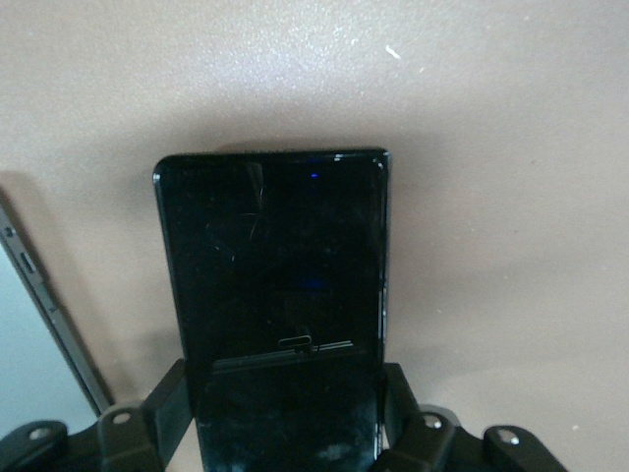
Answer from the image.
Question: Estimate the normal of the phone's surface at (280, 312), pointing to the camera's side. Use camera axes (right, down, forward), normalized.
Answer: [0.01, 0.26, -0.96]

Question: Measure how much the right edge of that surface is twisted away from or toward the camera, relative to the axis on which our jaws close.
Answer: 0°

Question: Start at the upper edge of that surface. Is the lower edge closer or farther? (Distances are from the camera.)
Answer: farther

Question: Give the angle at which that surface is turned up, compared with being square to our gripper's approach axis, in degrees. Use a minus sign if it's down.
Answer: -9

